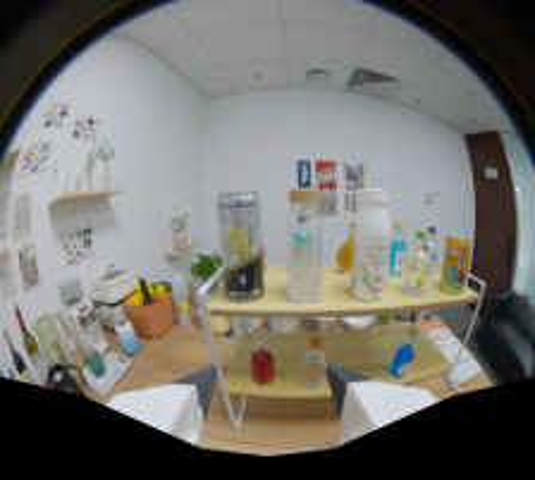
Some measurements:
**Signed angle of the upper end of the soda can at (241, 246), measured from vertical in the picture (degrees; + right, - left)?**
-3

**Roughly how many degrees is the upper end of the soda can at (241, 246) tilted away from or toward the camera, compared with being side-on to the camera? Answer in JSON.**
{"direction": "toward", "degrees": 11}

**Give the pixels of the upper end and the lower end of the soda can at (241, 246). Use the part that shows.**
(238, 191) and (244, 300)

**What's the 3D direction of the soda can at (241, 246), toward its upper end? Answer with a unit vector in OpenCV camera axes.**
[-0.03, -0.99, -0.15]

